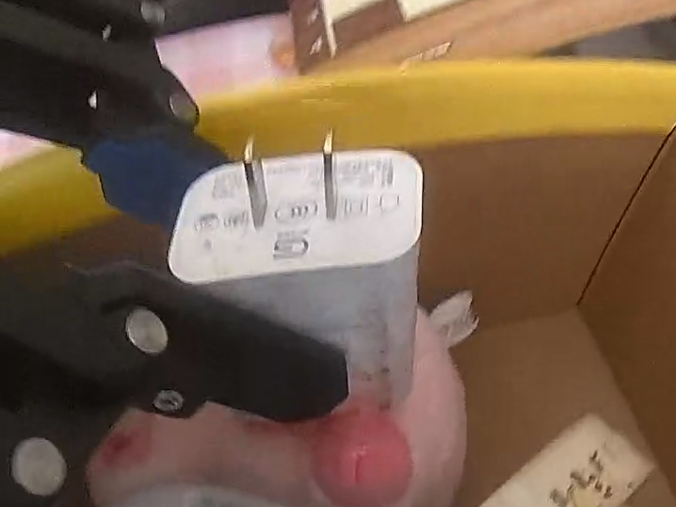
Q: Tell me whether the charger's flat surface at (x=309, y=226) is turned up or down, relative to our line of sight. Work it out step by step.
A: Normal (right, down, forward): [-0.08, -0.62, -0.78]
Result: Up.
